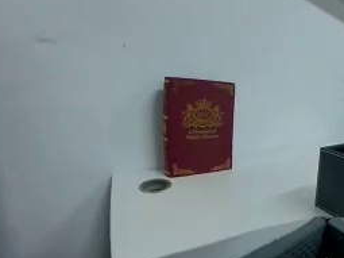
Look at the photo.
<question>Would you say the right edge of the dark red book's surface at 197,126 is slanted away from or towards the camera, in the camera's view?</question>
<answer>away from the camera</answer>
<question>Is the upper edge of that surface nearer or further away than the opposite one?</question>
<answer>nearer</answer>
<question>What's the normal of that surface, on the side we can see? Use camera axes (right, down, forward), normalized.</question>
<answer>(0.10, 0.16, -0.98)</answer>
